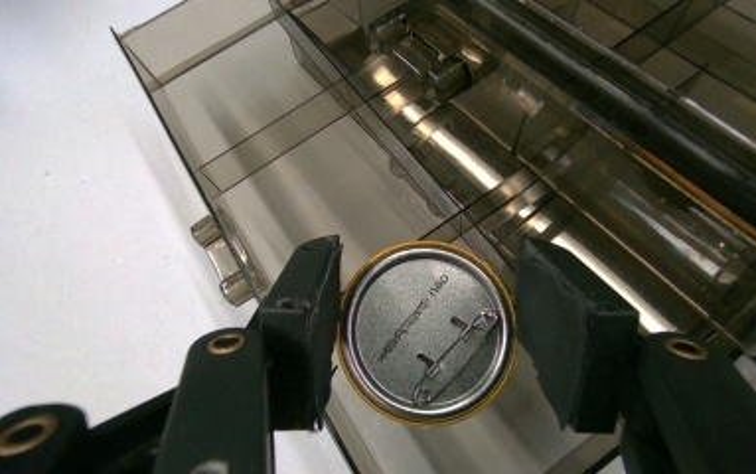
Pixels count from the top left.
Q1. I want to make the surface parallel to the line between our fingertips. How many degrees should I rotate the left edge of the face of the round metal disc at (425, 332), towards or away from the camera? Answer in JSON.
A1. {"turn": "towards", "degrees": 3}

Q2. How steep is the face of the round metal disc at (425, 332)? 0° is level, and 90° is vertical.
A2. 9 deg

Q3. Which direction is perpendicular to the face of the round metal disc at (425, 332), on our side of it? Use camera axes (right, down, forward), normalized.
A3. x=-0.05, y=-0.31, z=-0.95

